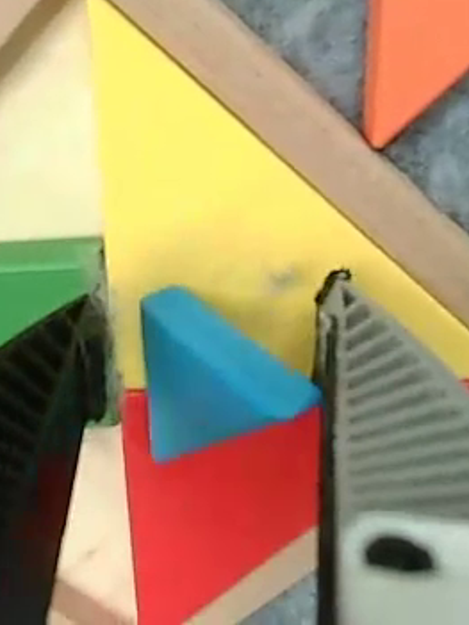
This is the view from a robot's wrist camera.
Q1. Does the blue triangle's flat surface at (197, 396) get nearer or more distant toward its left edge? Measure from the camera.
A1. more distant

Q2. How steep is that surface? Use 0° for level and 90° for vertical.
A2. 58°

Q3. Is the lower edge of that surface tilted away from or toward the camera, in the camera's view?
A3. away from the camera

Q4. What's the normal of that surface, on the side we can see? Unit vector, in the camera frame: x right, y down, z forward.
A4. (-0.81, 0.35, -0.46)

